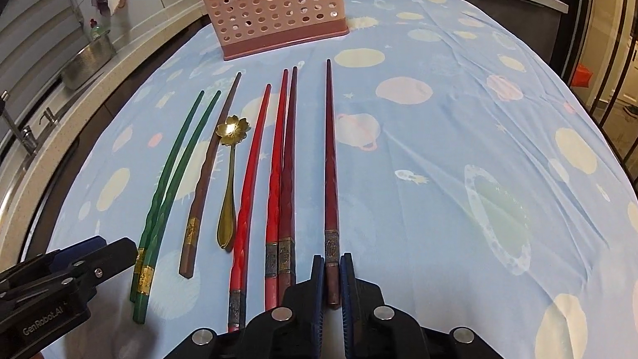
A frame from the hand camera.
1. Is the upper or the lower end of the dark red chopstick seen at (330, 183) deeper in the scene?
the upper end
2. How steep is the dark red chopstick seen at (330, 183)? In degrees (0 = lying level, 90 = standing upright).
0°
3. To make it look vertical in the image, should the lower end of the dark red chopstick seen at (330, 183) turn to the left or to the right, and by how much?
turn it to the left by 1°
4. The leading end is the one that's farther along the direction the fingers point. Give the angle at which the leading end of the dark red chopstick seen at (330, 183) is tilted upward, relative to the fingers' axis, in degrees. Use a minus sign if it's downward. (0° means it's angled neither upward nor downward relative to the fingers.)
41
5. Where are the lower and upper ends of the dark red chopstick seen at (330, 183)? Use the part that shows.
(332, 308) and (329, 59)
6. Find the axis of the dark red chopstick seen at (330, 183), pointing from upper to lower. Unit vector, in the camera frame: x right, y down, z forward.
x=-0.02, y=0.78, z=-0.62
